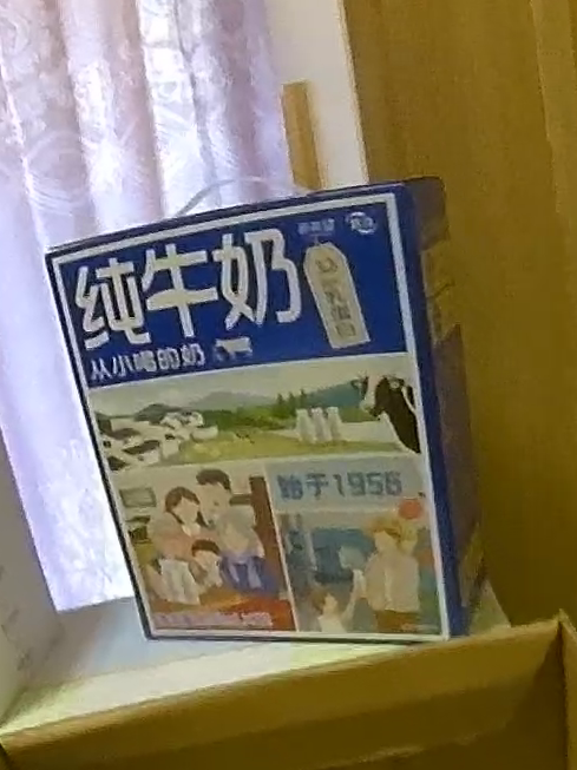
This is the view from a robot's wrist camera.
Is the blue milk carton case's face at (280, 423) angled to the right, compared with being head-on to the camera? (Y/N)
N
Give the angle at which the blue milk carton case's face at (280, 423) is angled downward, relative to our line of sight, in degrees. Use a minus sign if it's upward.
20
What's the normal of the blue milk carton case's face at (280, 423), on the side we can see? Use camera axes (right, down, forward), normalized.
[-0.33, 0.27, -0.90]
